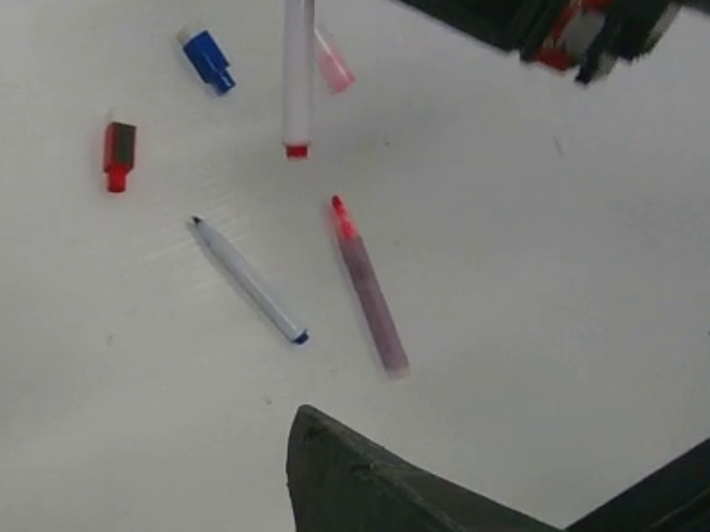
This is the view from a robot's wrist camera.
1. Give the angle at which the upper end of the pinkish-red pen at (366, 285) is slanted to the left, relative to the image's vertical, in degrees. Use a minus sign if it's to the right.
21
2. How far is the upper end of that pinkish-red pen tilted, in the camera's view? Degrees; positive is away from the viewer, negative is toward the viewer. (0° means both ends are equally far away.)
2
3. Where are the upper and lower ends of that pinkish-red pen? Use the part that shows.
(332, 197) and (400, 375)
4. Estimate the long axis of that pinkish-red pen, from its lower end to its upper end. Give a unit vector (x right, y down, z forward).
[-0.35, -0.94, 0.06]
